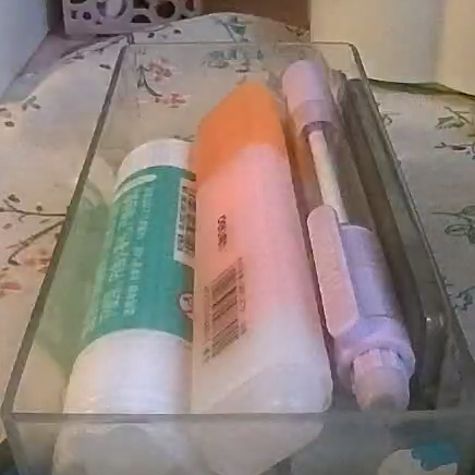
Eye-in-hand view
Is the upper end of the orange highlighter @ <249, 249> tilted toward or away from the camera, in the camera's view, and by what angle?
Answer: 60 deg away
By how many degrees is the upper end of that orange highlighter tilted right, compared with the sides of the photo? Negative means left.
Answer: -5
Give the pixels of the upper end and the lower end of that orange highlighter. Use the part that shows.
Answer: <235, 82> and <262, 417>
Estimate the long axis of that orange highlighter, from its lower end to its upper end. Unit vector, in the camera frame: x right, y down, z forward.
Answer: [-0.03, -0.54, 0.84]
